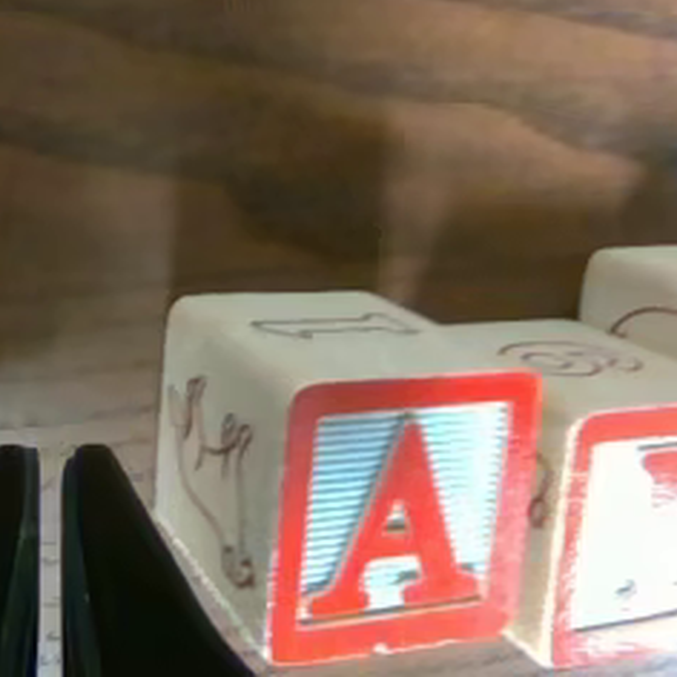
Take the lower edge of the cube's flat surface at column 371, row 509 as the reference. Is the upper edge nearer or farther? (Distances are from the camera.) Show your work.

Normal (right, down, forward): [0.52, 0.29, -0.80]
Result: Nearer.

